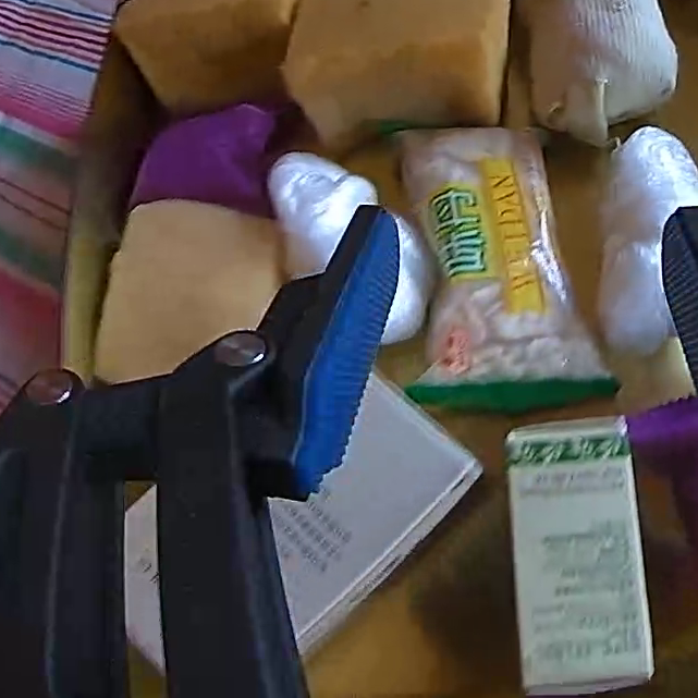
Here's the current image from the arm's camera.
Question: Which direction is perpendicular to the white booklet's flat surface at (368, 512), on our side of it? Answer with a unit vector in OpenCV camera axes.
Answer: x=-0.24, y=-0.26, z=-0.94

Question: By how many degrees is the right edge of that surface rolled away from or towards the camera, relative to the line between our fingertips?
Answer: 1° towards

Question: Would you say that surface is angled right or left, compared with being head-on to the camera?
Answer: left

